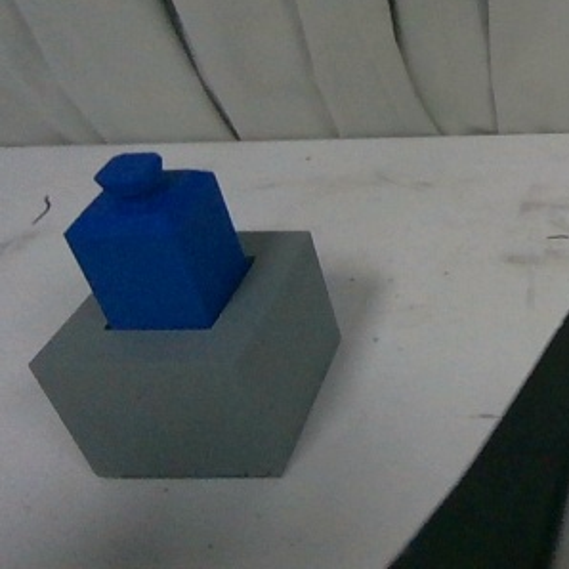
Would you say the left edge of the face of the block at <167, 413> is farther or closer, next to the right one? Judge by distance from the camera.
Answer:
farther
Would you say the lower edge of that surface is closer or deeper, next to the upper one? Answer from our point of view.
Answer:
deeper
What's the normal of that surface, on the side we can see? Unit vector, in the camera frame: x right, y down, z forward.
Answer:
x=-0.32, y=0.65, z=-0.69
